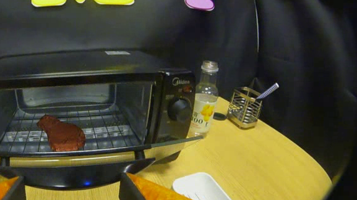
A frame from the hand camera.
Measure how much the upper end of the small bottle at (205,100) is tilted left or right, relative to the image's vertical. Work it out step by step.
Ends: upper (210,61); lower (196,138)
Result: right by 10°
